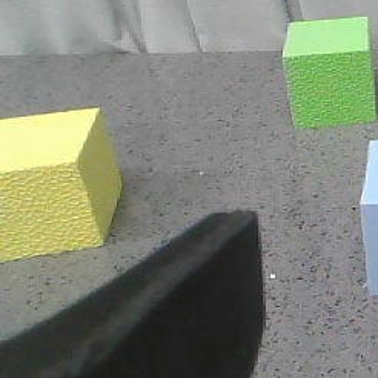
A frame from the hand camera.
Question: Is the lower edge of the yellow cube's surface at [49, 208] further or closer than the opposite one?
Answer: further

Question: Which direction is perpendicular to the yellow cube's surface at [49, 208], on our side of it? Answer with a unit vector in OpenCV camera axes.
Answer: x=-0.04, y=0.57, z=-0.82

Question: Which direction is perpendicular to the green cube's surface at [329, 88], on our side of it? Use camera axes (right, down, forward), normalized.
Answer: x=-0.14, y=0.60, z=-0.79

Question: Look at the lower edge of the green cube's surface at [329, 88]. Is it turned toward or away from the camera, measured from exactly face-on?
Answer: away

